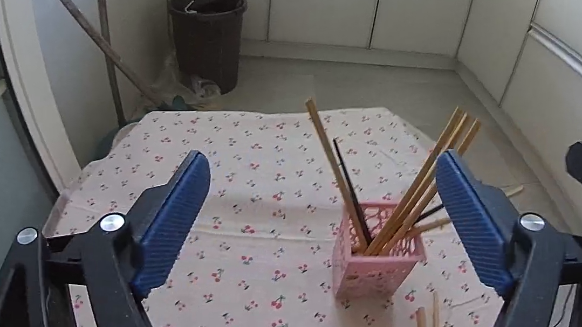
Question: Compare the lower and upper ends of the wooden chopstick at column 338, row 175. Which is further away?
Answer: The lower end.

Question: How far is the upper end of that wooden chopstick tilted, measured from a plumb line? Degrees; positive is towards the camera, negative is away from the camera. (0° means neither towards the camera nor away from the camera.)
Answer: -22

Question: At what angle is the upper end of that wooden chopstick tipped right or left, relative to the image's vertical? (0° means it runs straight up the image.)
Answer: Left by 22°.

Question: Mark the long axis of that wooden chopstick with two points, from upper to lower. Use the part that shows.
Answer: column 308, row 99 and column 368, row 250

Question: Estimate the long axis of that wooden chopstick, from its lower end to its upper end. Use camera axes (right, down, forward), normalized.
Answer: [-0.37, -0.89, -0.26]

